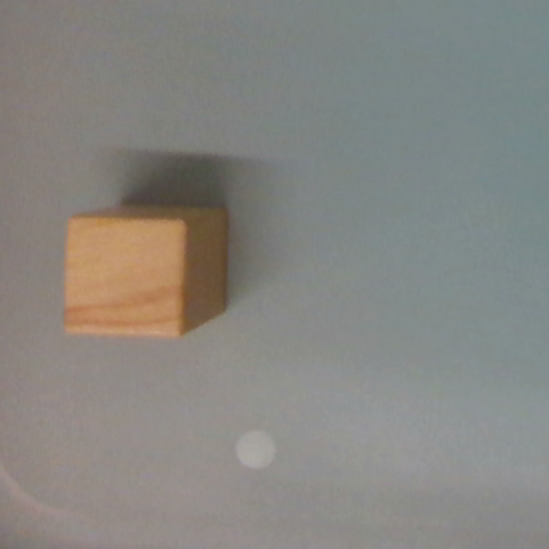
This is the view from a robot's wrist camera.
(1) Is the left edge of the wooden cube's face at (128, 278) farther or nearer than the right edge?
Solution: farther
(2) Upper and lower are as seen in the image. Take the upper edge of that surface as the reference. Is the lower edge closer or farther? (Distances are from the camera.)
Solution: farther
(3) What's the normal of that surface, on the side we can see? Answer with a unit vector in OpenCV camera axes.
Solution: [-0.32, 0.17, -0.93]
